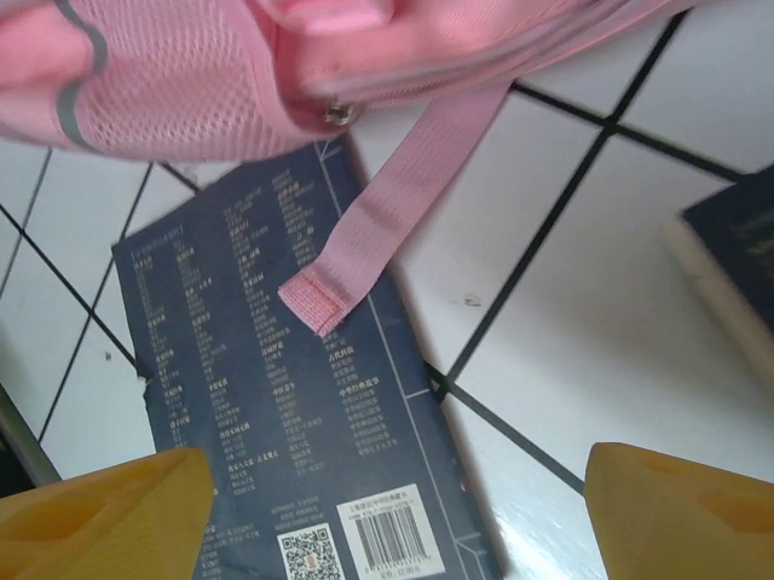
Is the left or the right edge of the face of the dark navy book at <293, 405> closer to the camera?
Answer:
The right edge.
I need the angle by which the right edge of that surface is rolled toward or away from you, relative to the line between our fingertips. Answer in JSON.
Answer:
{"direction": "toward", "degrees": 22}
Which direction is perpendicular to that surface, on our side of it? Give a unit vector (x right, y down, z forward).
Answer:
[-0.39, -0.09, -0.91]
